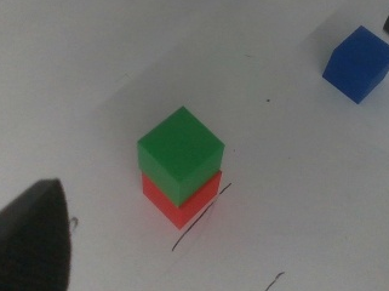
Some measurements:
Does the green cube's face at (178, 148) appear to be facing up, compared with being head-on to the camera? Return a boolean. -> True
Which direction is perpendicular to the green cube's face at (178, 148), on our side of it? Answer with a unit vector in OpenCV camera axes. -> [0.03, -0.31, -0.95]
